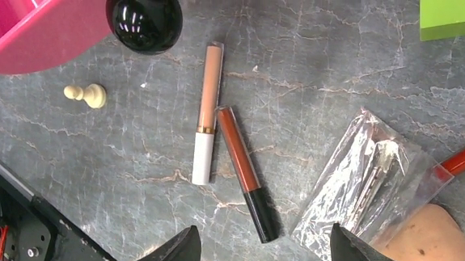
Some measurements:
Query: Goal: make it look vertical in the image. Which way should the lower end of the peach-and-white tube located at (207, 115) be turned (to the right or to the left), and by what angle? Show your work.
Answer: Ends: lower (199, 185); upper (216, 41)
Result: turn it 7° right
